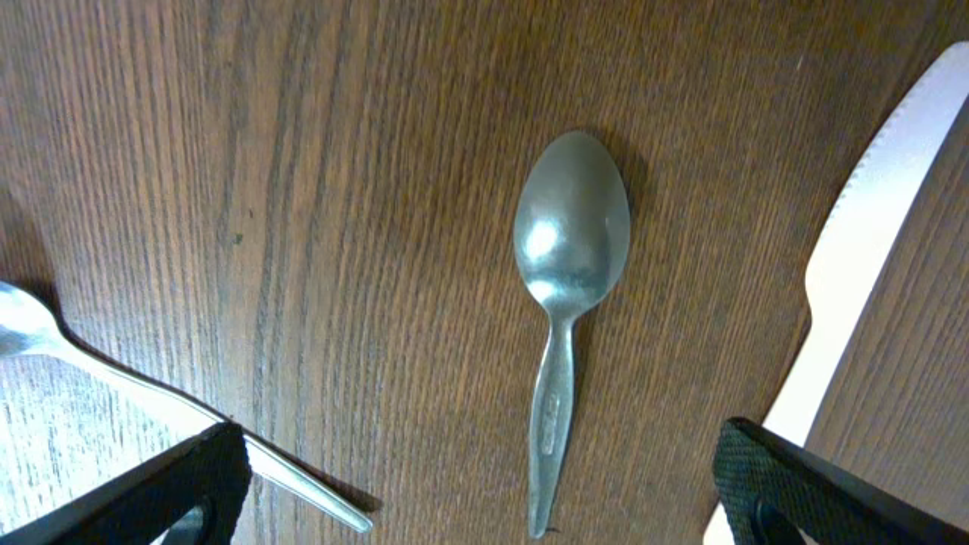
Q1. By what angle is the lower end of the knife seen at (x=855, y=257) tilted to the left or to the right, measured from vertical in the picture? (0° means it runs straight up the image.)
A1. 23° left

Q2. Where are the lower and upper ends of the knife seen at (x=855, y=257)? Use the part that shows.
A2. (x=779, y=436) and (x=947, y=42)

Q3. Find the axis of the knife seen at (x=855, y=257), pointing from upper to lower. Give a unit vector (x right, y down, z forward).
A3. (-0.17, 0.94, 0.30)

